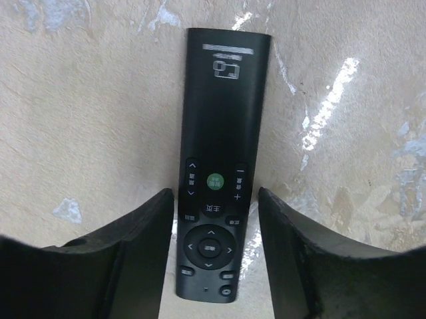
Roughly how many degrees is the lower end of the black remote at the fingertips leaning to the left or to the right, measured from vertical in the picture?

left by 7 degrees

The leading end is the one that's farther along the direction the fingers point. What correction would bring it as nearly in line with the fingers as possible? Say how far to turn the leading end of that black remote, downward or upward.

turn it down by 55 degrees

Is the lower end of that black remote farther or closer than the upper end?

farther

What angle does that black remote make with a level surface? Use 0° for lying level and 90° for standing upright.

2 degrees

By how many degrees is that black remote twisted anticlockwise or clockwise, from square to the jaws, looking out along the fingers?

clockwise by 8 degrees

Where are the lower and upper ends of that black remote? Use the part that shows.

(200, 301) and (234, 30)

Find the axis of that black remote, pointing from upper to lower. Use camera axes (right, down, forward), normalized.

[-0.11, 0.96, 0.24]

